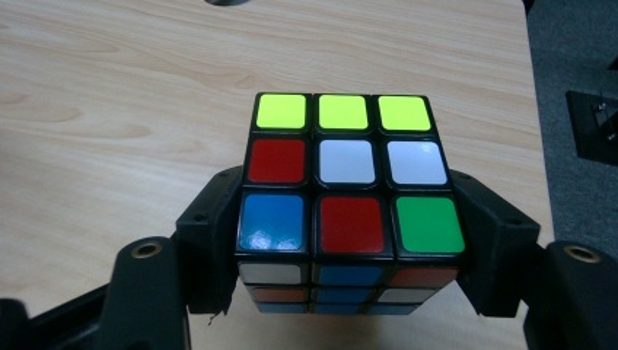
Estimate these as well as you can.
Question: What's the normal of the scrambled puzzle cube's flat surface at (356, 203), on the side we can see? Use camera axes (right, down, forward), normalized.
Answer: (0.01, -0.53, -0.85)

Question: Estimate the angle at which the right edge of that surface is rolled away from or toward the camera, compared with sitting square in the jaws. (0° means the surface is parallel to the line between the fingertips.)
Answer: 0 degrees

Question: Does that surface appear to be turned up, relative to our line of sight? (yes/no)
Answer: yes

